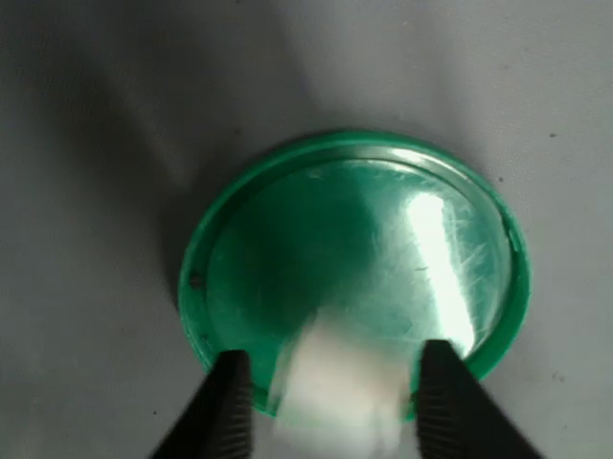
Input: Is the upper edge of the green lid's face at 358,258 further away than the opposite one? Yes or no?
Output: no
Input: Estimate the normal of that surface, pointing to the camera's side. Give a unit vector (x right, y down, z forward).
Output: (0.03, 0.47, -0.88)
